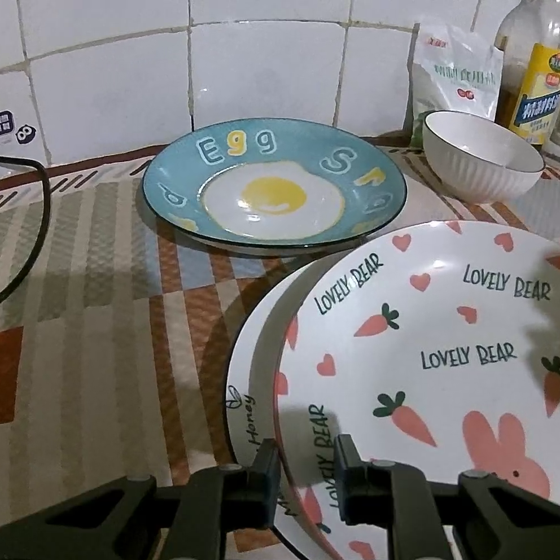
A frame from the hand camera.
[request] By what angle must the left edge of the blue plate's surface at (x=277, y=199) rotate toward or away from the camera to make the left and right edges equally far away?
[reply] Turn it away from the camera by 4°
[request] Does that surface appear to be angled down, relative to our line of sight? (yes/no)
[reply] No
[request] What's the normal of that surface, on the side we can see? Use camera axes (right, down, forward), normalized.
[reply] (0.04, -0.71, -0.70)
